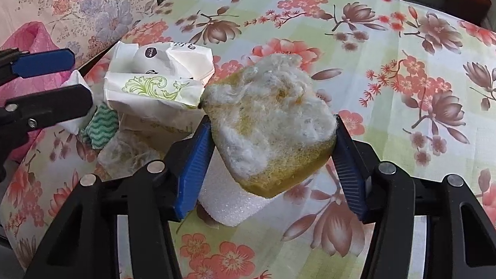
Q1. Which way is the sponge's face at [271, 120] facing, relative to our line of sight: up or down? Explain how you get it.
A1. Normal (right, down, forward): (-0.19, -0.33, -0.93)
Result: Up.

